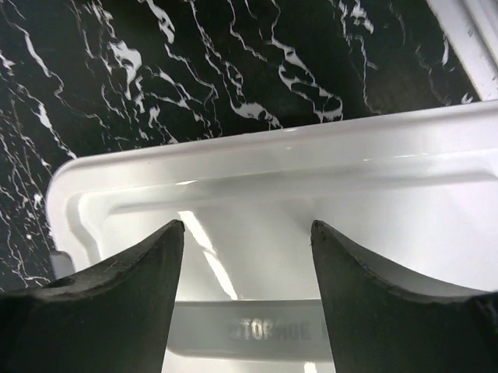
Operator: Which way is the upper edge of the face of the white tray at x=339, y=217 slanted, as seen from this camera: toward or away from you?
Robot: Toward.
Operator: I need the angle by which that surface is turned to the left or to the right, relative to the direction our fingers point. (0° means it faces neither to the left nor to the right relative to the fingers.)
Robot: 16° left.
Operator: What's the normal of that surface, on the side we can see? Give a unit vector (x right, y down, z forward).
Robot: (-0.23, 0.16, -0.96)
